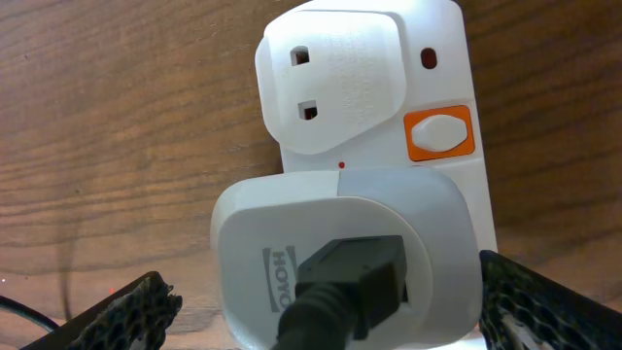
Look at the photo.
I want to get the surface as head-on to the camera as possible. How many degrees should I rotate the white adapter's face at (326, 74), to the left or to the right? turn it right by 8 degrees
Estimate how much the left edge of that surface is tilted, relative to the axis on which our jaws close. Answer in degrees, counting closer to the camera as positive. -11
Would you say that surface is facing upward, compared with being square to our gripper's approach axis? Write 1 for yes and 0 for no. 1
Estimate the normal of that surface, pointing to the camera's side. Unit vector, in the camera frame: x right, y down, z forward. [-0.19, 0.06, -0.98]
